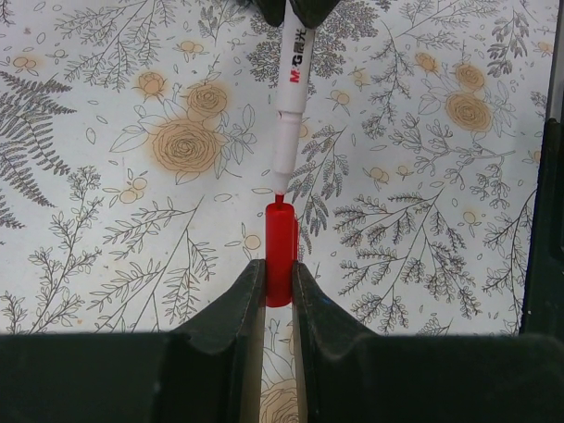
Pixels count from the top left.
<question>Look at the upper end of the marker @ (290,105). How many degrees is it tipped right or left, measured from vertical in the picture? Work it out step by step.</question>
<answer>Ends: upper (301,1); lower (281,195)
Result: right by 6 deg</answer>
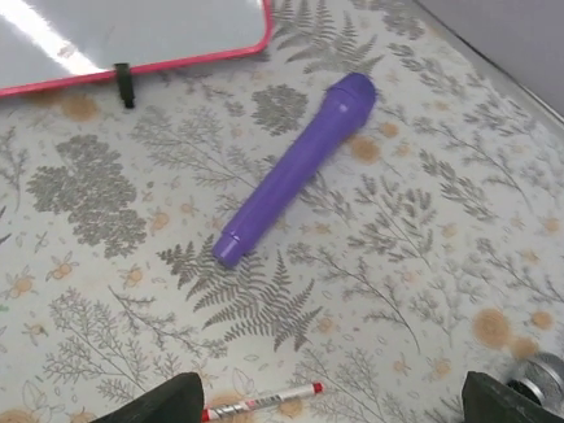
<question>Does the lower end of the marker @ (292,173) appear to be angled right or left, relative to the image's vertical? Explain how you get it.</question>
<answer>Ends: lower (219,262); upper (370,80)
Result: left</answer>
